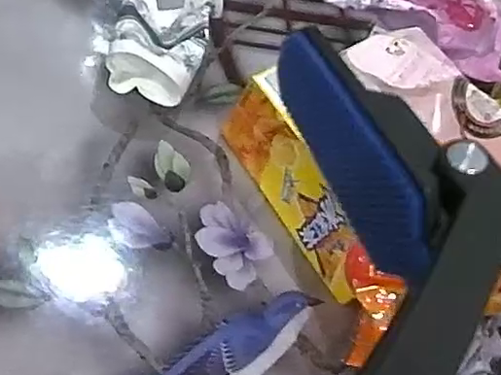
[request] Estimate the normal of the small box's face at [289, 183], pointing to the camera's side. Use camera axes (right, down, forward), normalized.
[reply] [-0.76, 0.38, -0.52]
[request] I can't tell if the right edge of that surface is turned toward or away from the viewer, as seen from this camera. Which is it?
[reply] Toward the viewer.
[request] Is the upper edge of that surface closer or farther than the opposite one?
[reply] Closer.
